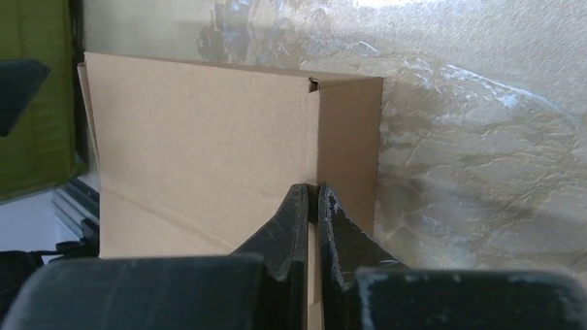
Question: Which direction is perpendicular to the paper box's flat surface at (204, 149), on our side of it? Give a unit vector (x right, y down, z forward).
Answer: (-0.64, 0.23, -0.73)

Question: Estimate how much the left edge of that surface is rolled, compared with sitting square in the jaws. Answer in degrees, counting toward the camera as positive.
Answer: -36

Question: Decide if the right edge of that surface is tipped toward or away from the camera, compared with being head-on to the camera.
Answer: toward

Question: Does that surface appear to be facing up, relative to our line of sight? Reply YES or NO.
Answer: NO

